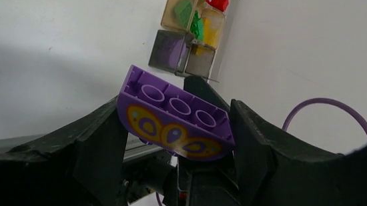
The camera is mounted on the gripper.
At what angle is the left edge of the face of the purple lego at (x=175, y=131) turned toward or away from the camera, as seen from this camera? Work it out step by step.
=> Normal (right, down, forward): (-0.03, 0.53, -0.85)
Result: 4 degrees away from the camera.
